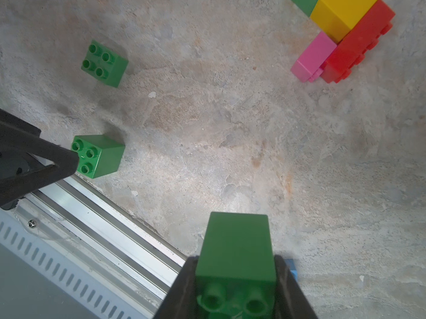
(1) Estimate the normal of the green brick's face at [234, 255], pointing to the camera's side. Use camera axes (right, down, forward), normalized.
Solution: x=-0.03, y=-0.93, z=-0.36
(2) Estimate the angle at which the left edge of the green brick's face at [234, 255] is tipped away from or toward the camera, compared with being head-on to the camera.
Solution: 0 deg.
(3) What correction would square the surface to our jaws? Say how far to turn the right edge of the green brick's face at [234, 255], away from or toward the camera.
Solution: 0 deg.
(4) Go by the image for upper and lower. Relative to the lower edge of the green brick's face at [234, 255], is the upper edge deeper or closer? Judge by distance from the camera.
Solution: Deeper.
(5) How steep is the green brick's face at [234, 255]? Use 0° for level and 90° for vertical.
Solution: 77 deg.
